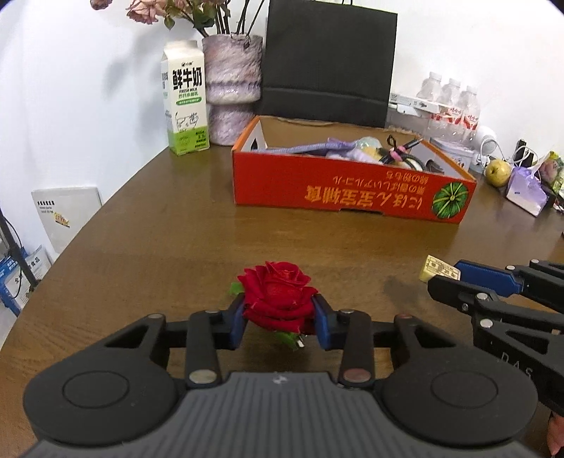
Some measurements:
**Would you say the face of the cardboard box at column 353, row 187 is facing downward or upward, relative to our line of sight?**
Down.

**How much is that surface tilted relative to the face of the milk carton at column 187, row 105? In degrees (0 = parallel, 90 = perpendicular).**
38 degrees.

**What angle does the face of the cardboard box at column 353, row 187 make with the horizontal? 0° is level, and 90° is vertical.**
87 degrees.

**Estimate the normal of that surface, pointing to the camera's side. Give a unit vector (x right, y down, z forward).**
(-0.04, 0.61, -0.79)

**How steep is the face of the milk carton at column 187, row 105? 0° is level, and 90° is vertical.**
89 degrees.

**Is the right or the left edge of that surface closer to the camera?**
Left.

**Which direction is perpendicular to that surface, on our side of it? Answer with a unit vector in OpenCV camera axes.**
(0.58, 0.48, -0.66)

